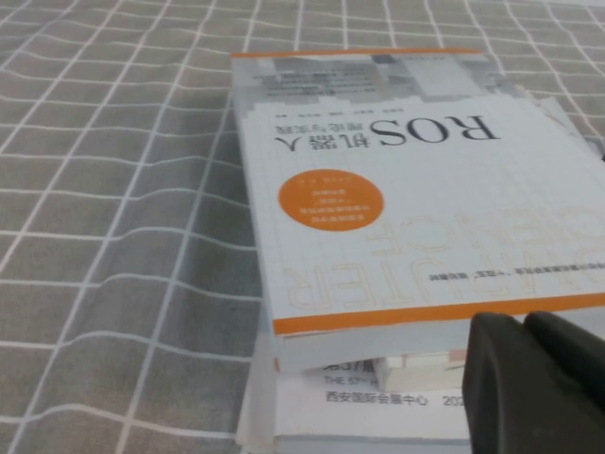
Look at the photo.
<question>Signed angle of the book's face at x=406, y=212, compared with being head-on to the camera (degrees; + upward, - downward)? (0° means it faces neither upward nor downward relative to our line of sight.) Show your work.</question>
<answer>Normal (right, down, forward): (0.04, -0.77, -0.63)
Result: 53</answer>
